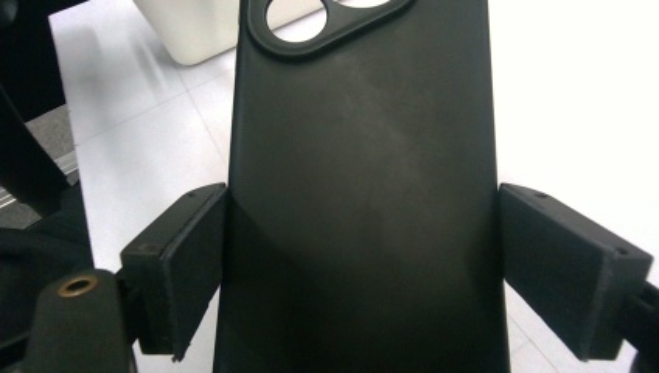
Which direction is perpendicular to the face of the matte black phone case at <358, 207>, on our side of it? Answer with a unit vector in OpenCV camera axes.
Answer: [-0.01, -0.11, -0.99]
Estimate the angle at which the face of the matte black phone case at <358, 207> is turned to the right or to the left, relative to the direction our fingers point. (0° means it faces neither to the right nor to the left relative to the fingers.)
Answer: 1° left
